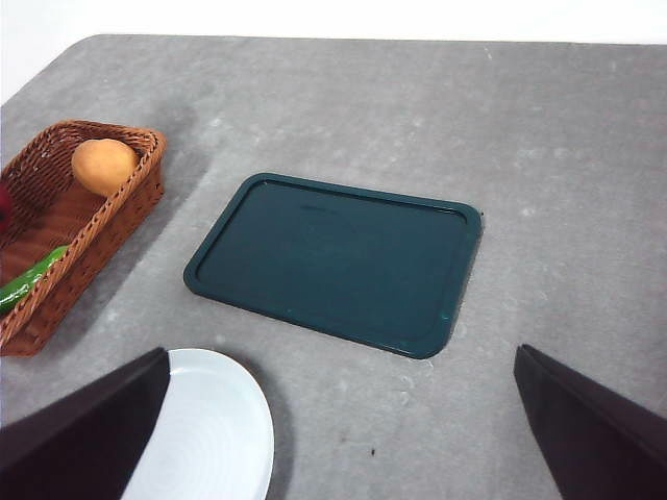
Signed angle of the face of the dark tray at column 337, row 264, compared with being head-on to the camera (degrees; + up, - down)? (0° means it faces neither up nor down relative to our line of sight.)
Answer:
35
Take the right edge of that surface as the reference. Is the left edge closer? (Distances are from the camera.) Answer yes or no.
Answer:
no
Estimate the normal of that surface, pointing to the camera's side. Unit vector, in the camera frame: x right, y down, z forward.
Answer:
x=-0.22, y=-0.59, z=-0.78
